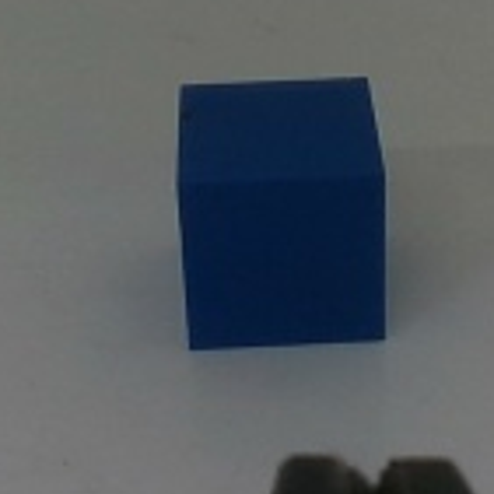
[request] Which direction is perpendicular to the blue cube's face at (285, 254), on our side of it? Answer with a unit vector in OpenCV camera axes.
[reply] x=0.02, y=0.58, z=-0.81
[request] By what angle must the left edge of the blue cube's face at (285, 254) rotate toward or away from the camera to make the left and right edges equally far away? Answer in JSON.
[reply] {"turn": "away", "degrees": 3}
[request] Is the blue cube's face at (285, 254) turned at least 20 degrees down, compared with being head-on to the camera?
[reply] Yep
